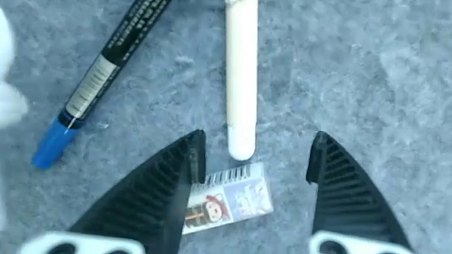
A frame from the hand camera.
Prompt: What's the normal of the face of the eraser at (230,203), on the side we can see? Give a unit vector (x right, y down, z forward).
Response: (-0.03, 0.31, -0.95)

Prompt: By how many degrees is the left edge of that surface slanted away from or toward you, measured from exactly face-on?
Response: 1° away

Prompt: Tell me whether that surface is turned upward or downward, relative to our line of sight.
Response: Down

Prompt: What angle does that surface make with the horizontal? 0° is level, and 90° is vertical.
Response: 2°

